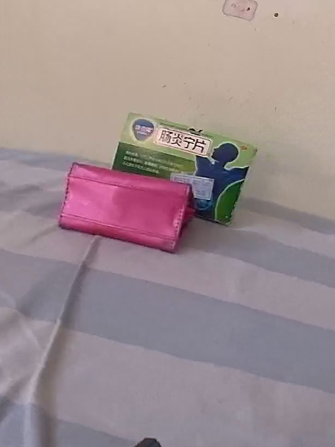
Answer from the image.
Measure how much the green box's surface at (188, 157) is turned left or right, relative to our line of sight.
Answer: left by 7 deg
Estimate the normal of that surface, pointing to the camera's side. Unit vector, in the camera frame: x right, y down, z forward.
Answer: [-0.17, 0.13, -0.98]
